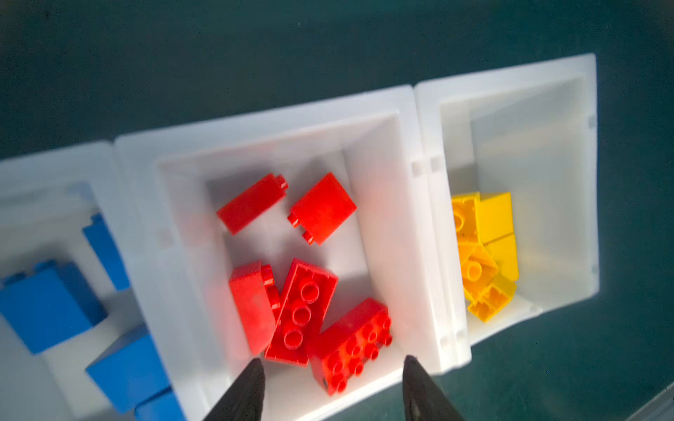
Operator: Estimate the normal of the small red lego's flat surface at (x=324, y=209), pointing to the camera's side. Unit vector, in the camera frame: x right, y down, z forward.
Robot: [0.26, 0.00, -0.97]
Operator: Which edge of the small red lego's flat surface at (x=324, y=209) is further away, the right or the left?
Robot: right
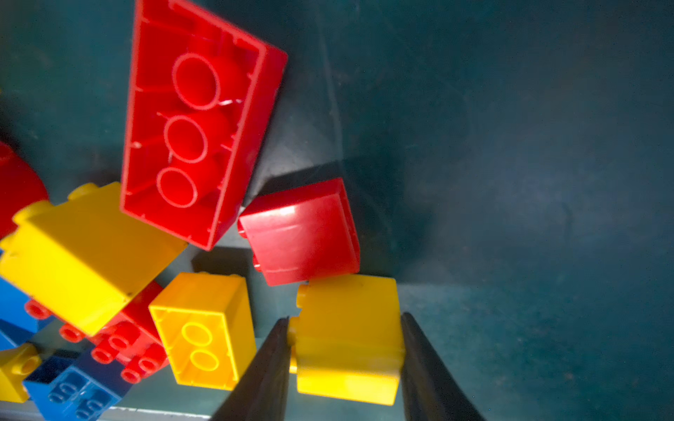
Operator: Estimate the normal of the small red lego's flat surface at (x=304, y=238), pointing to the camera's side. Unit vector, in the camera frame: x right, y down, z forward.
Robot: [-0.05, 0.43, -0.90]
